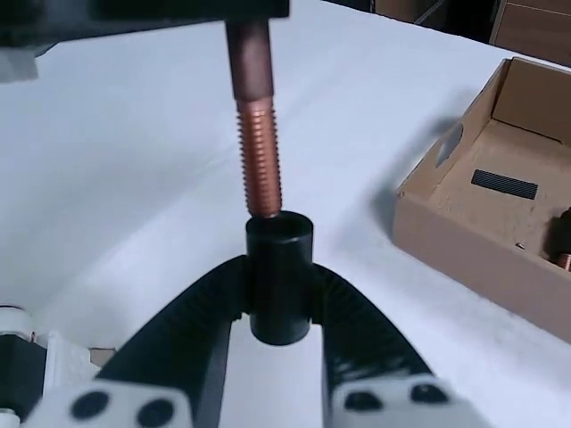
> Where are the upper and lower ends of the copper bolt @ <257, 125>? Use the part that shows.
<247, 21> and <266, 217>
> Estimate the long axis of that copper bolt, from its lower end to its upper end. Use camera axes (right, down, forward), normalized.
[-0.05, -0.83, -0.56]
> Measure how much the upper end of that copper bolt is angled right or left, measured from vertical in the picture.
5 degrees left.
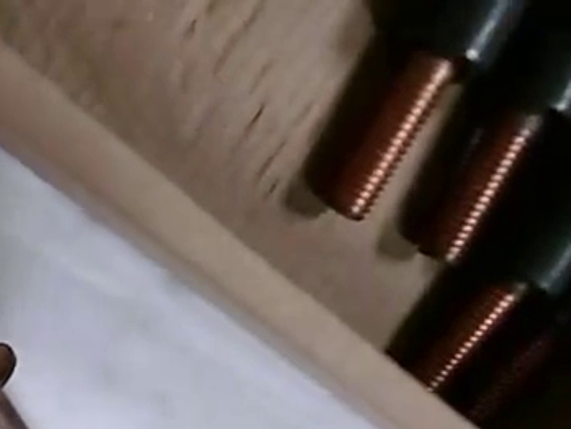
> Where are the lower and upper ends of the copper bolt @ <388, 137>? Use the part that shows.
<342, 213> and <438, 54>
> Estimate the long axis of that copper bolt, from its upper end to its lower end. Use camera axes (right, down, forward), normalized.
[-0.48, 0.88, -0.05]
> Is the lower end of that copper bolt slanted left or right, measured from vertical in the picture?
Left.
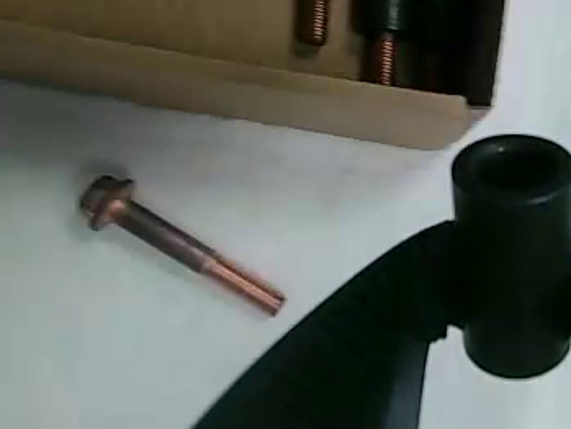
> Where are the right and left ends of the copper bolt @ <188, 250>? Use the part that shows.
<281, 306> and <87, 190>
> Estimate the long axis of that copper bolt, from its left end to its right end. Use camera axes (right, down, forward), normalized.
[0.83, 0.55, -0.09]
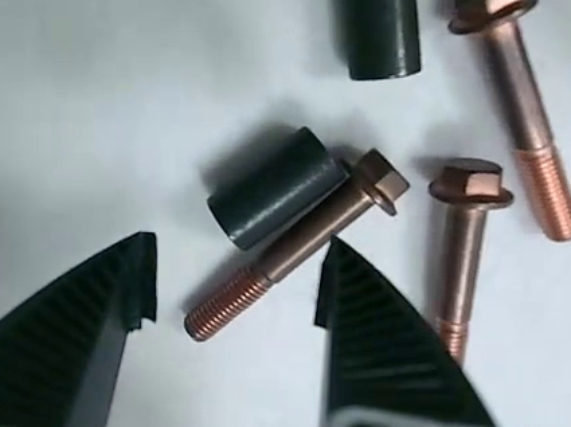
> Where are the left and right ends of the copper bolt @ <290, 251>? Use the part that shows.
<190, 336> and <392, 165>
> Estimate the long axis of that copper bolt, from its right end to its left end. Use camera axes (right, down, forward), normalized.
[-0.75, 0.65, 0.11]
